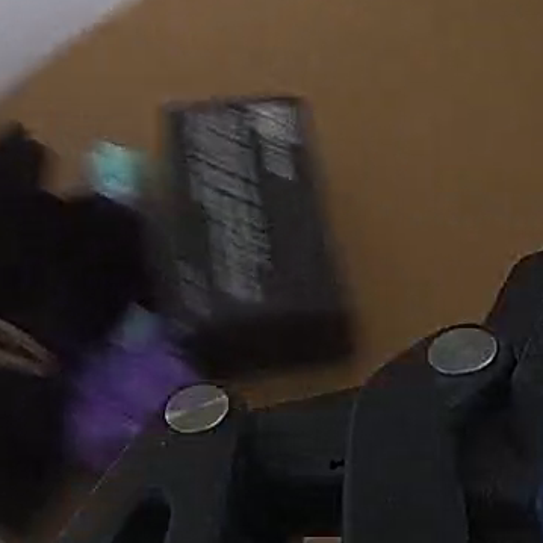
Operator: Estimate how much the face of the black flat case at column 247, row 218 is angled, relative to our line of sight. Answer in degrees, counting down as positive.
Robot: -39
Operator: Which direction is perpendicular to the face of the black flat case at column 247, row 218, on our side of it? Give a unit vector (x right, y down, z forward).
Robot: [-0.03, -0.58, -0.81]
